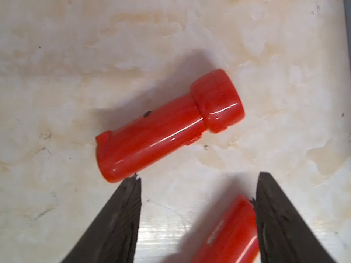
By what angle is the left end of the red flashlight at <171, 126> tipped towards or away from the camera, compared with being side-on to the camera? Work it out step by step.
Ends: left <98, 166>; right <236, 91>
Axis, right to left (right, down, forward): x=-0.89, y=0.44, z=0.13
Result: 9 deg away from the camera
